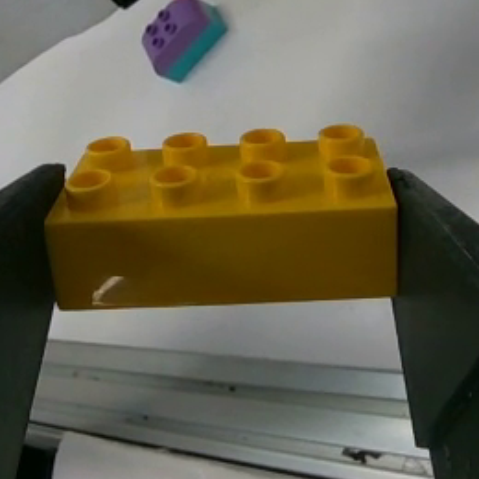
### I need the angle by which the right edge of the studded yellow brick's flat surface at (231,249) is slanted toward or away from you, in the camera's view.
Toward me by 2°

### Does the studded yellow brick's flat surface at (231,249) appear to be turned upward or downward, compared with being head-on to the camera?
Downward

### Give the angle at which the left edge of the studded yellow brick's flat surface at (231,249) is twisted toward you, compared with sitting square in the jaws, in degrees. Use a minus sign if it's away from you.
0

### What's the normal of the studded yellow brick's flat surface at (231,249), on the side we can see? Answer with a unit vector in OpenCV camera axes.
[-0.02, 0.53, -0.85]

